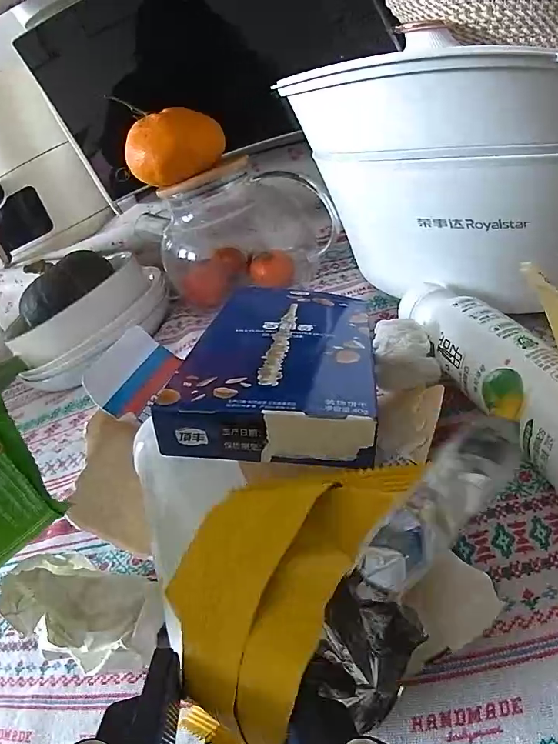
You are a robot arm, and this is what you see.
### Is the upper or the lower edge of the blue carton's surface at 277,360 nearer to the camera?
The lower edge

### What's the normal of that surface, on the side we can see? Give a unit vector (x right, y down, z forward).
[-0.03, -0.90, -0.43]

